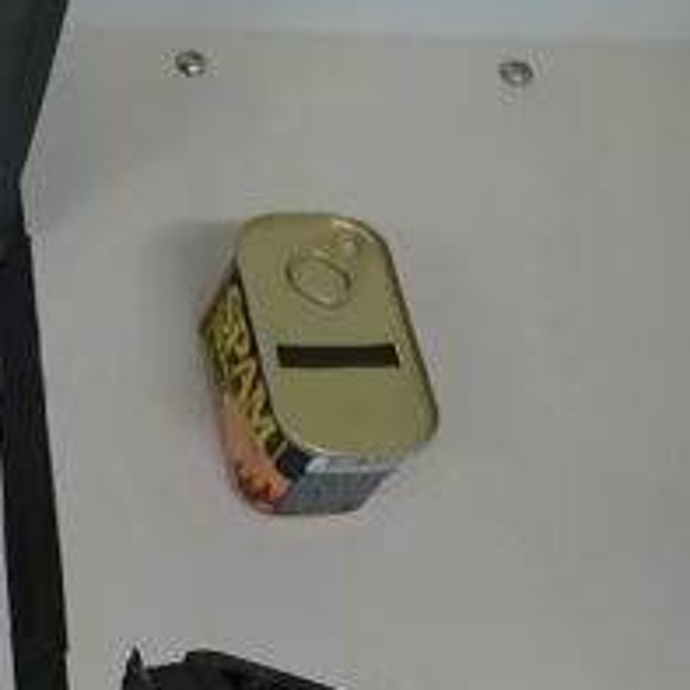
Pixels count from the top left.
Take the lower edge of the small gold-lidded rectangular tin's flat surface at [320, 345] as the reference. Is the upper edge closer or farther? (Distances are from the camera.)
farther
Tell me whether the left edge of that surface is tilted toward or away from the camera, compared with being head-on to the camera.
toward the camera
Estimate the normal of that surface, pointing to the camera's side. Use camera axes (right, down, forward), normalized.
x=0.35, y=-0.57, z=-0.74
